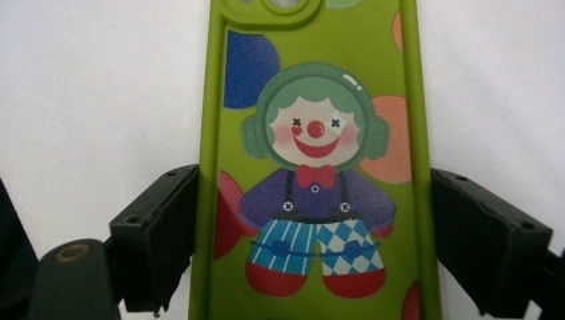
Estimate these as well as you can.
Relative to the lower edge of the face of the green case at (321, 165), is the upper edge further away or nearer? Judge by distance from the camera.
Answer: further away
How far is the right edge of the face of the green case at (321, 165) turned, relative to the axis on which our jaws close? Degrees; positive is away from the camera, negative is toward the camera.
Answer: -2
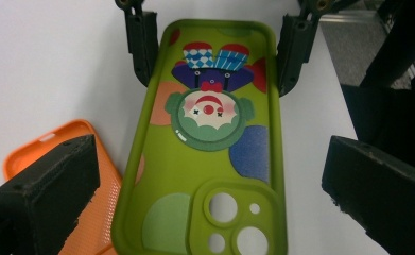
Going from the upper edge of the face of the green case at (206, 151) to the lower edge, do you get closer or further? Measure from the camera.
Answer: closer
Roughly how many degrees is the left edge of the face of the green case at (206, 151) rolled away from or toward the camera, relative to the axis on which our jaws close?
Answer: 4 deg away
